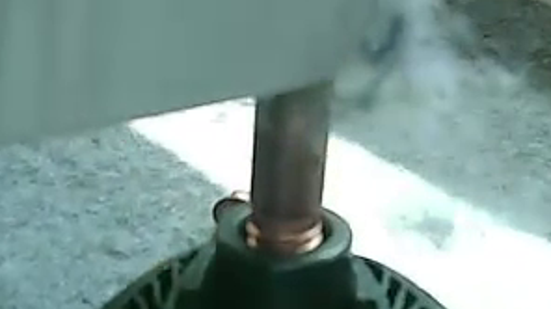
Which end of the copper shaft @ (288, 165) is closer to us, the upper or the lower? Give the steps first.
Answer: Ends: lower (277, 252); upper (300, 79)
Axis, upper to lower (right, down, forward): x=-0.12, y=0.92, z=0.38
Result: Upper.
